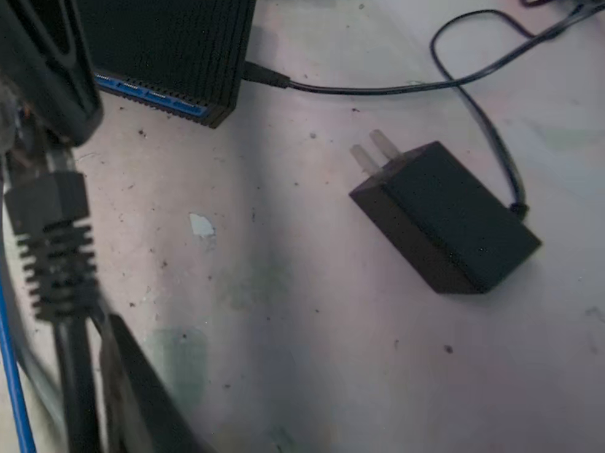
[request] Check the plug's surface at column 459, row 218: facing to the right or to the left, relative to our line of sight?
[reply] right
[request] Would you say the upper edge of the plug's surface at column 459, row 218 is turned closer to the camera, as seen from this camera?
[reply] nope
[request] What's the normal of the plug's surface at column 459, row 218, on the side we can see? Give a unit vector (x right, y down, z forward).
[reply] (0.44, -0.16, -0.88)
